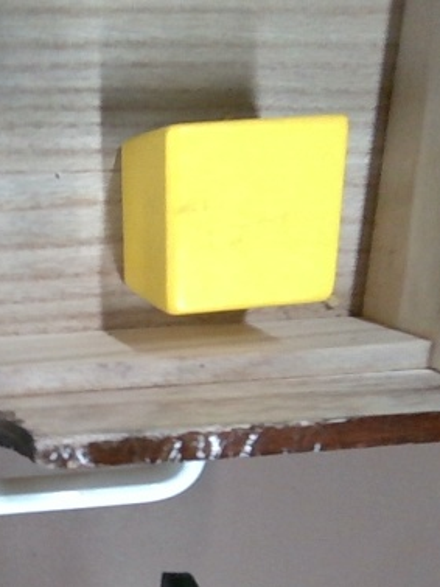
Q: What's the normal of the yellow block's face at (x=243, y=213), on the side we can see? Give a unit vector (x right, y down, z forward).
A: x=0.36, y=0.16, z=-0.92
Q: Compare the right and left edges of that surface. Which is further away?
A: the right edge
